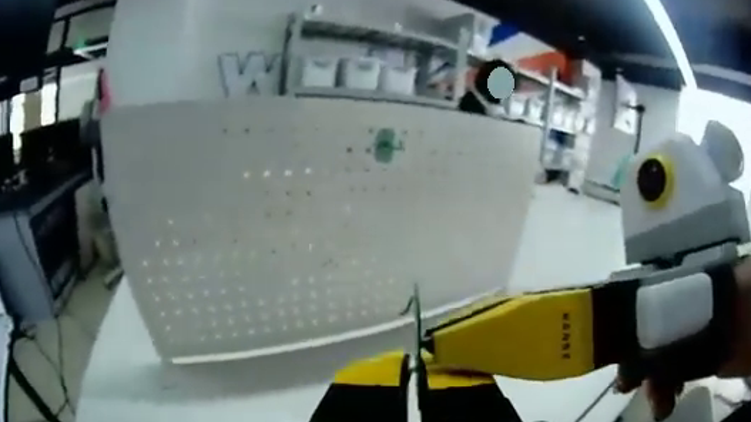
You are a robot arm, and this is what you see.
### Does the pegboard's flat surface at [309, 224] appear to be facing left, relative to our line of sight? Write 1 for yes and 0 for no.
0

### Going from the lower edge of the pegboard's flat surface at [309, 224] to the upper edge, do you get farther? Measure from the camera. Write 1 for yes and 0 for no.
0

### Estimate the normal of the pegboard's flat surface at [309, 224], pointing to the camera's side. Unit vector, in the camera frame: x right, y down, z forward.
[0.41, 0.32, -0.85]

